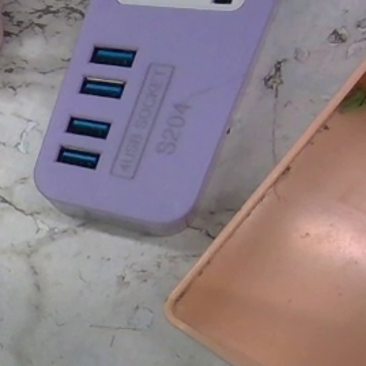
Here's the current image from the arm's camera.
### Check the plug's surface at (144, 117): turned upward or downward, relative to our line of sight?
upward

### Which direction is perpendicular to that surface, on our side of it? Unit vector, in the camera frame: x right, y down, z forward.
(-0.03, -0.17, -0.98)

